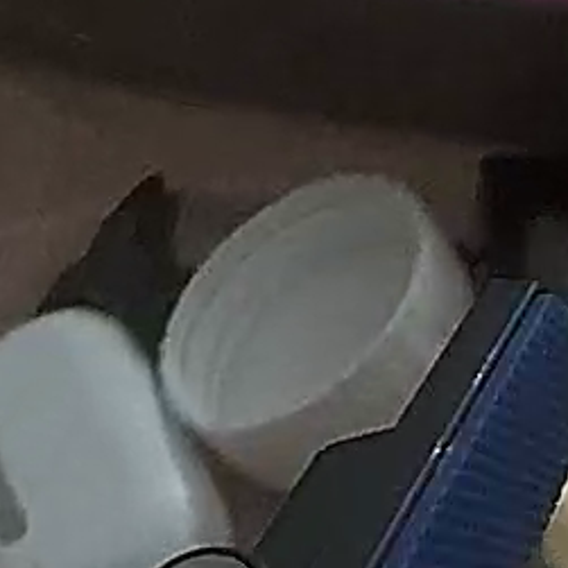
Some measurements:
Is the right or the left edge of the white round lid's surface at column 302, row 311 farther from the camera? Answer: left
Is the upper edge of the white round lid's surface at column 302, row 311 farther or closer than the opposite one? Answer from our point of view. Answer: farther
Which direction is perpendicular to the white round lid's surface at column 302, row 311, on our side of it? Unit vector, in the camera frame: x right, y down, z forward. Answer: (-0.63, -0.55, -0.55)
